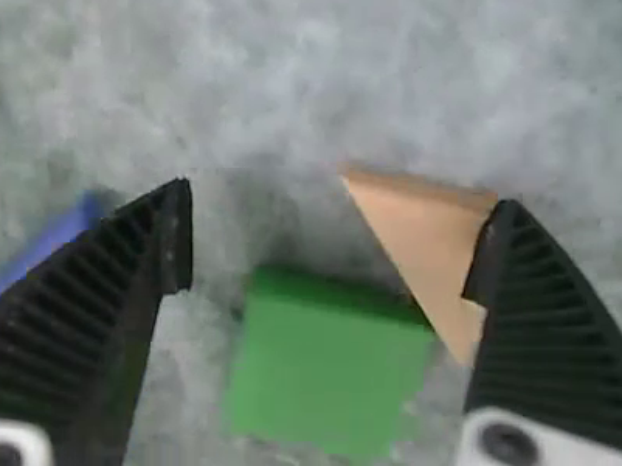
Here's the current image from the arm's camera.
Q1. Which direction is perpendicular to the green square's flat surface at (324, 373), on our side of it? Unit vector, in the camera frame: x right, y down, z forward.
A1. (-0.01, 0.61, -0.79)

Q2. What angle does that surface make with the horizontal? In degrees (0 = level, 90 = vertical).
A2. 3°

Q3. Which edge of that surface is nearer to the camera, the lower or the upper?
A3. the upper edge

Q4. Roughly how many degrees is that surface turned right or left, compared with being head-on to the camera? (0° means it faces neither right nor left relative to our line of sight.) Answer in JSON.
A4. {"direction": "none", "degrees": 0}

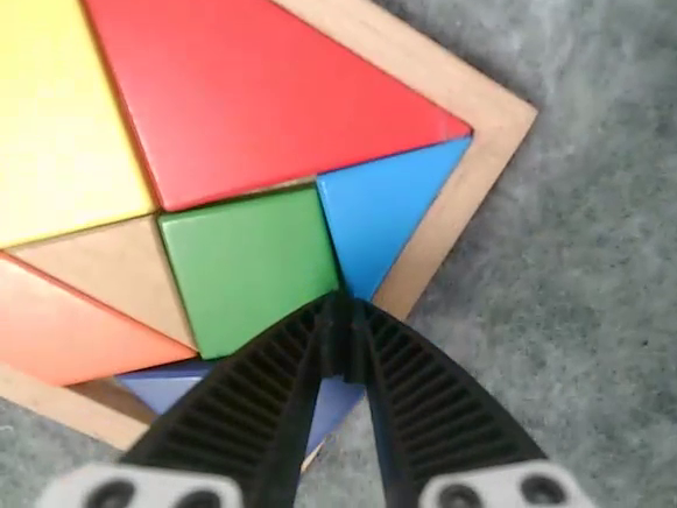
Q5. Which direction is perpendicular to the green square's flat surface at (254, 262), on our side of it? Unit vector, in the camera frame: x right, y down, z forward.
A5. (-0.02, 0.33, -0.94)

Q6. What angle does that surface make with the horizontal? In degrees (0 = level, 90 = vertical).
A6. 1°

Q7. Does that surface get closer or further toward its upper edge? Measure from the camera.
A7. closer

